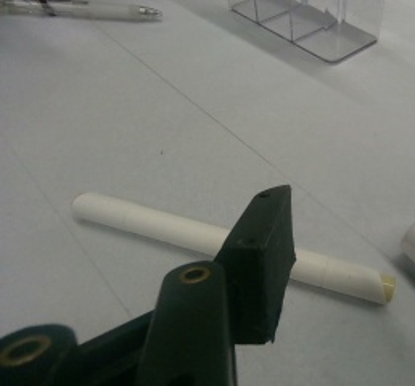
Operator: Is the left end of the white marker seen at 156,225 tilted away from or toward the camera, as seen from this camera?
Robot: away
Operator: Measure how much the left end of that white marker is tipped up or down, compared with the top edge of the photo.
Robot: up by 16 degrees
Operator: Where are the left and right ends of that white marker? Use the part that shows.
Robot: 73,201 and 226,245
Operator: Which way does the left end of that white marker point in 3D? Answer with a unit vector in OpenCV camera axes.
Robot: x=-0.87, y=-0.25, z=0.43
